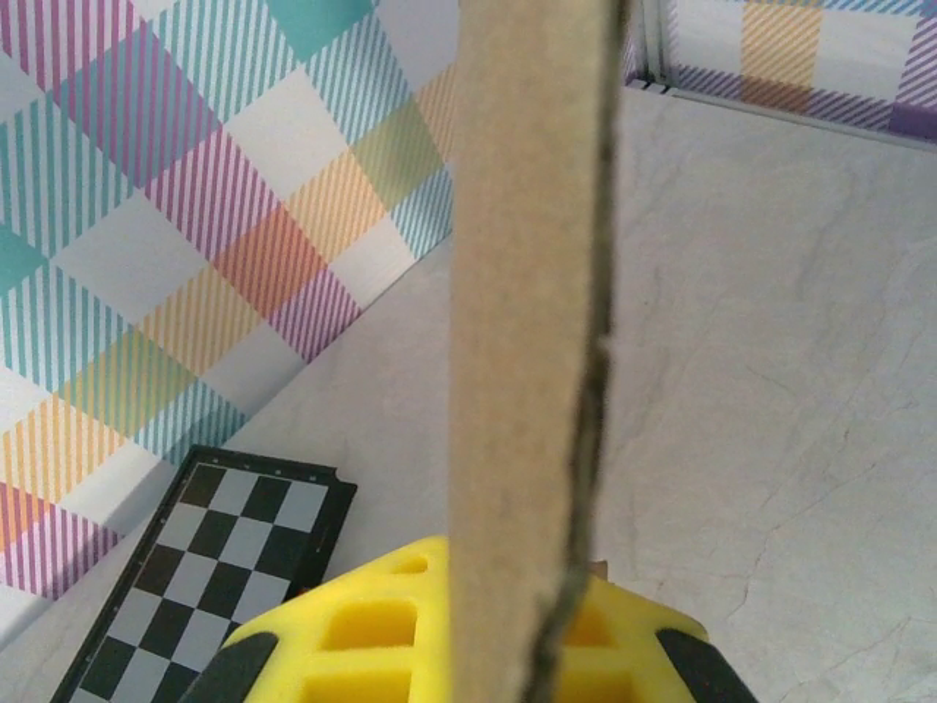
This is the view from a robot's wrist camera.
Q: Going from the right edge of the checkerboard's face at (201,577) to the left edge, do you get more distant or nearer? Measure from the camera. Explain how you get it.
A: Normal (right, down, forward): (-0.31, -0.57, -0.76)
Result: More distant.
